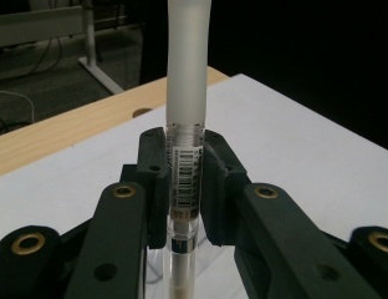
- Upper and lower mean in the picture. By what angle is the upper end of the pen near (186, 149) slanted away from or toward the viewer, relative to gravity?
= Away from the viewer by 29 degrees
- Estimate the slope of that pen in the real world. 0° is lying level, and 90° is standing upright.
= 59 degrees
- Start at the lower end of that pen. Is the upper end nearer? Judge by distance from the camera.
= Yes
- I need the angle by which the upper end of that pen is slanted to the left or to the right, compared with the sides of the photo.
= To the right by 2 degrees
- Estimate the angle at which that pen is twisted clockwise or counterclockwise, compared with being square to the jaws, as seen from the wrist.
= Clockwise by 1 degree
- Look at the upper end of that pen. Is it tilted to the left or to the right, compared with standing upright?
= To the left
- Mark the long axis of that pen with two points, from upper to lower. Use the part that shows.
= (191, 0) and (180, 298)
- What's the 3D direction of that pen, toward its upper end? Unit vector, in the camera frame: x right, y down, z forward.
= x=0.04, y=-0.97, z=-0.22
